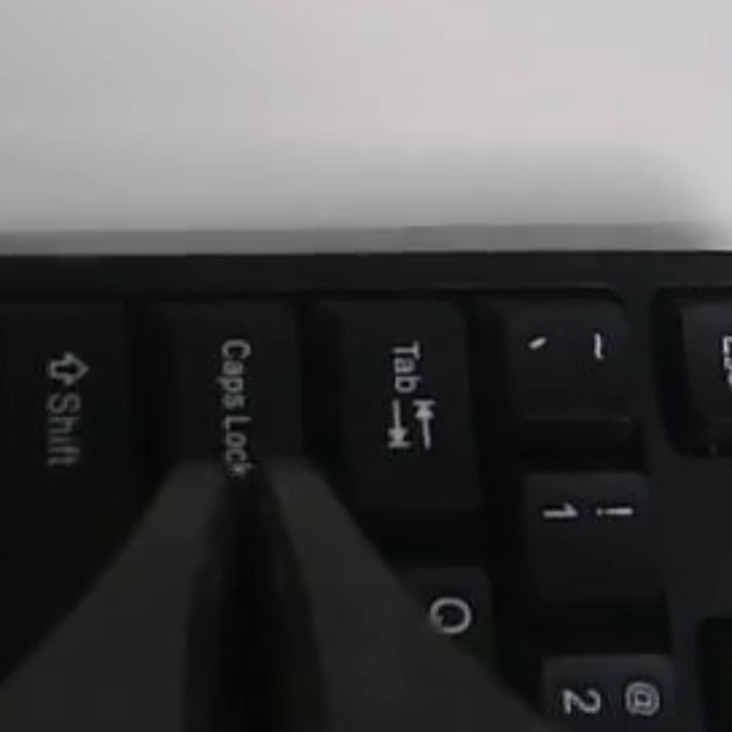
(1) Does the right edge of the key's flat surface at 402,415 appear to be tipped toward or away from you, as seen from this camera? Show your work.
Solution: Normal (right, down, forward): (0.19, -0.27, -0.94)
Result: Away
